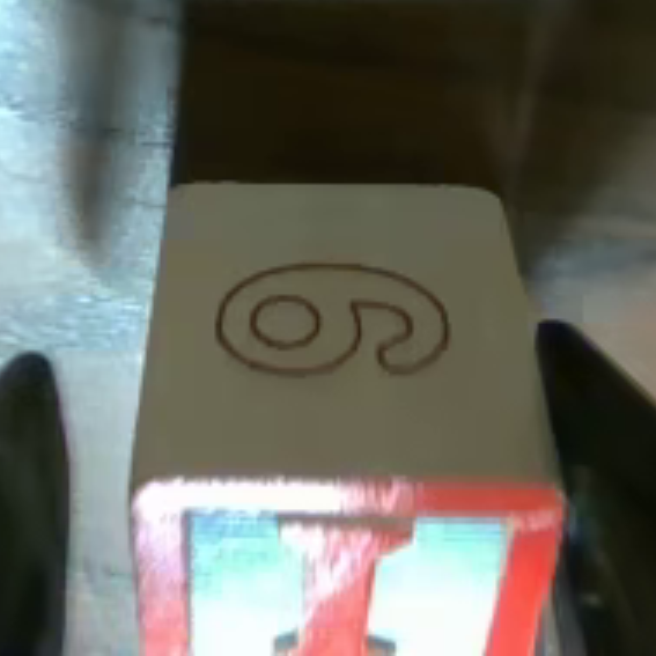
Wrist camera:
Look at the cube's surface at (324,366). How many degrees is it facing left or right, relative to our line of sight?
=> Right by 2°
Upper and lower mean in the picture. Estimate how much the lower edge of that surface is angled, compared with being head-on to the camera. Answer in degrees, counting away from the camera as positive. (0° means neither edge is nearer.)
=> -41
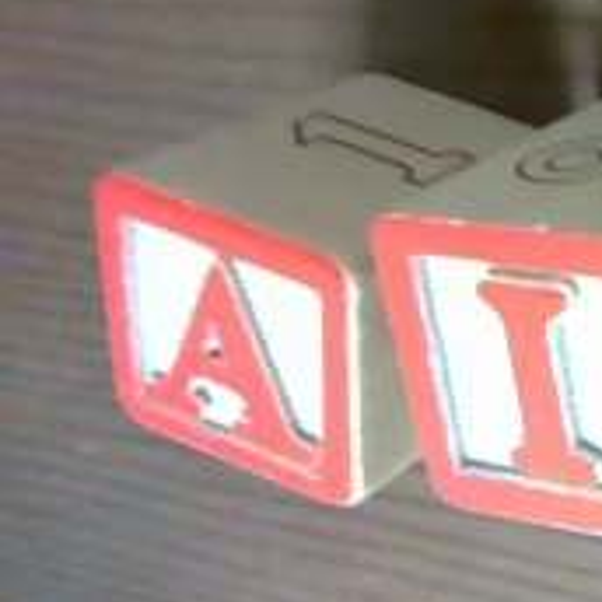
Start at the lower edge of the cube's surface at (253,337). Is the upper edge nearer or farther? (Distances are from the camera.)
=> Nearer
